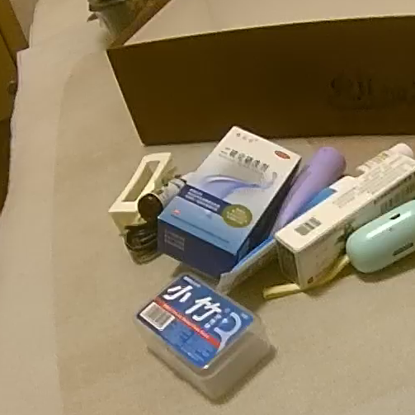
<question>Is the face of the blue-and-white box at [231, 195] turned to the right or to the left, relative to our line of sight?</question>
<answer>Right.</answer>
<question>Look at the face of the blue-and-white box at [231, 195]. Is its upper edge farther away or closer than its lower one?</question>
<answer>Farther away.</answer>
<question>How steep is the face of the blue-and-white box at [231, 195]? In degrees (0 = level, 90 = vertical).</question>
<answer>25°.</answer>
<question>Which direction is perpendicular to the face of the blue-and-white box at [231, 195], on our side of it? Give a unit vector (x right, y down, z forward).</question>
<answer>x=0.08, y=-0.65, z=-0.76</answer>
